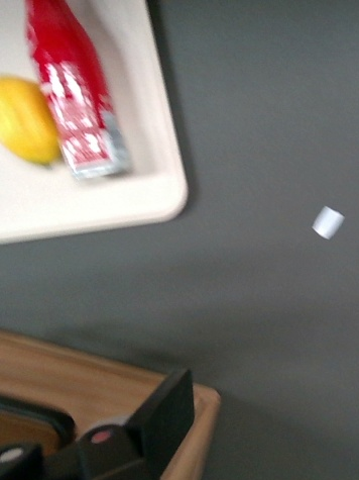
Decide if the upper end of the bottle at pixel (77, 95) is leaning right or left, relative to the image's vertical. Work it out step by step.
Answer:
Ends: upper (46, 0); lower (103, 175)
Result: Left.
